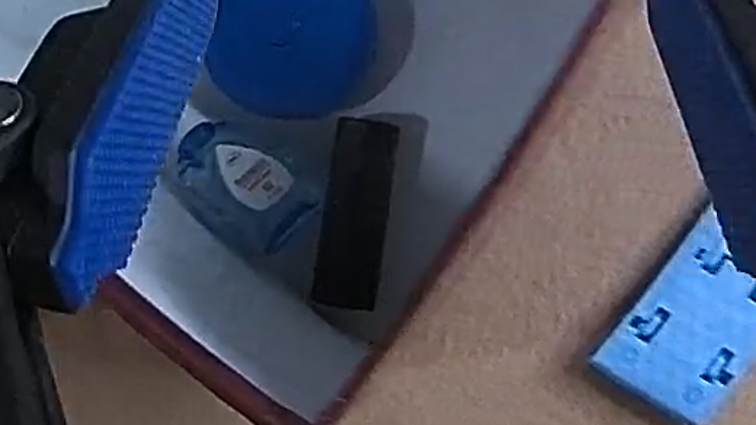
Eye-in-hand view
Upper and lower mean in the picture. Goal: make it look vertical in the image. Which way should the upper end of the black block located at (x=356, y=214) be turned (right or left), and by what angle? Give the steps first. Ends: upper (x=369, y=114); lower (x=343, y=313)
Result: turn it left by 8 degrees
